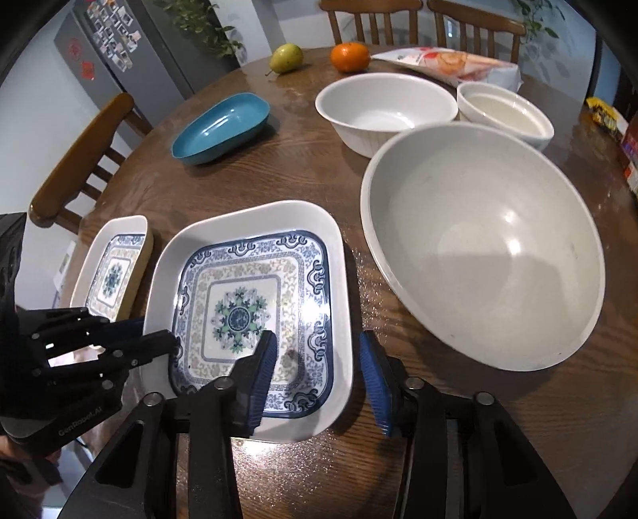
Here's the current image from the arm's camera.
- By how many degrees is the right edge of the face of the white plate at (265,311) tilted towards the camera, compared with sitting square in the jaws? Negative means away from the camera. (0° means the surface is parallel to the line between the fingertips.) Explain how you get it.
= Normal (right, down, forward): x=-0.21, y=-0.44, z=-0.87
Line between the fingertips: x=1.00, y=0.00, z=0.01
Result: 13
